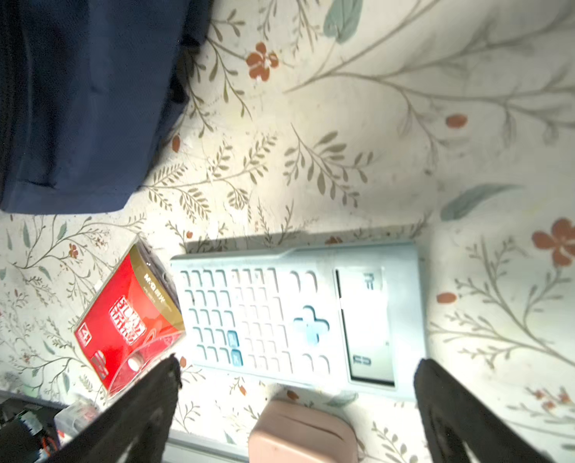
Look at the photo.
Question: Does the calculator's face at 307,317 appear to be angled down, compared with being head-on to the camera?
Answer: yes

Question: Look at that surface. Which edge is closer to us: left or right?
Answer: the right edge

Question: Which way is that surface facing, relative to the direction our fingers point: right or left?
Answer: left

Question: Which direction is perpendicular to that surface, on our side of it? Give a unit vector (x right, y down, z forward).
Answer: [-0.44, 0.21, -0.87]

